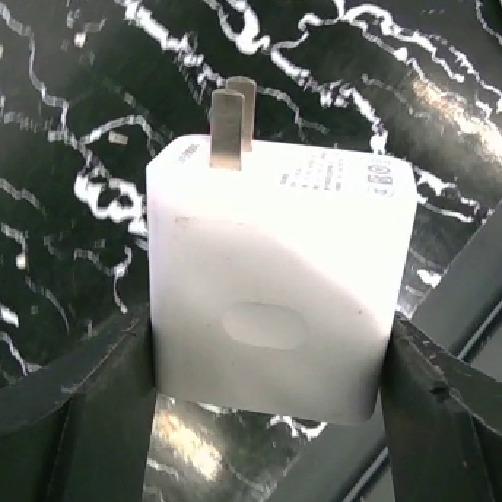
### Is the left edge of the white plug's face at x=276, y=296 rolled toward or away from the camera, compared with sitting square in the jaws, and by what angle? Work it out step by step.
Normal (right, down, forward): x=-0.16, y=0.42, z=-0.89
Line between the fingertips: x=1.00, y=0.01, z=-0.05
Result: 6° away

